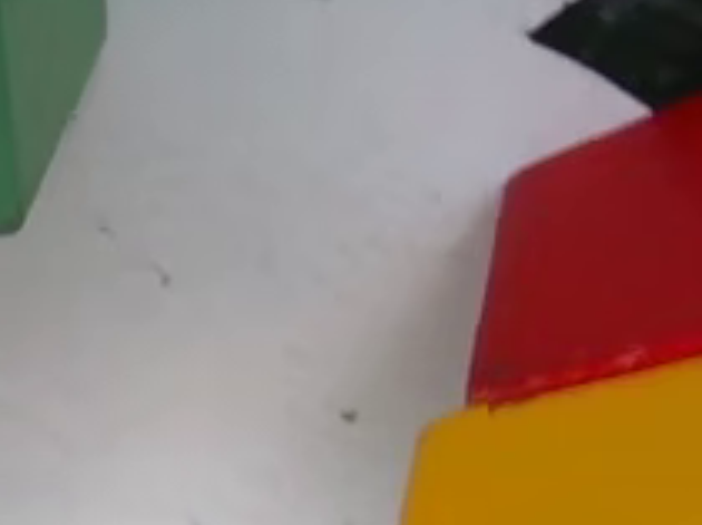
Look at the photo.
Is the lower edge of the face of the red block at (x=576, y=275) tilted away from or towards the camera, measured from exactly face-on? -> towards the camera
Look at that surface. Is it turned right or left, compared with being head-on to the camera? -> left
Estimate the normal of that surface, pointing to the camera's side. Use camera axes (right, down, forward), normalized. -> (-0.52, -0.68, -0.52)
